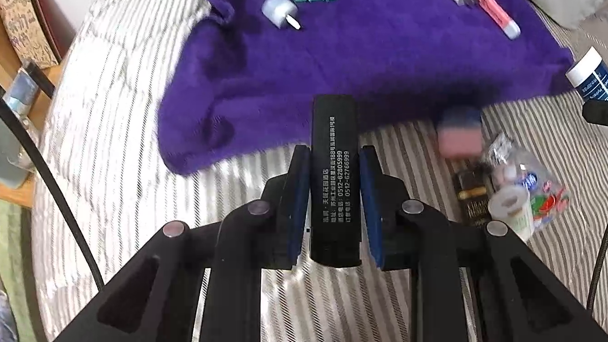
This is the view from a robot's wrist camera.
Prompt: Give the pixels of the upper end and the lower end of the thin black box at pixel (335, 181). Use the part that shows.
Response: (332, 95) and (338, 267)

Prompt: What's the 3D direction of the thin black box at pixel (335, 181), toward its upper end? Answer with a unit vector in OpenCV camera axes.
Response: [0.01, -0.98, 0.21]

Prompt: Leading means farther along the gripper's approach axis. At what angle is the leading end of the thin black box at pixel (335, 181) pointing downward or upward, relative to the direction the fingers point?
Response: Upward by 44°

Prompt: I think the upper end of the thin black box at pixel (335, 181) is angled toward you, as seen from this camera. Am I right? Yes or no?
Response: No

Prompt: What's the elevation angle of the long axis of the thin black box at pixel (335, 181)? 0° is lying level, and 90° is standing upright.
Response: 4°

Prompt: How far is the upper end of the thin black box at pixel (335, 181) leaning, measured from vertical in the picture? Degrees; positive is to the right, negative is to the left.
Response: -2

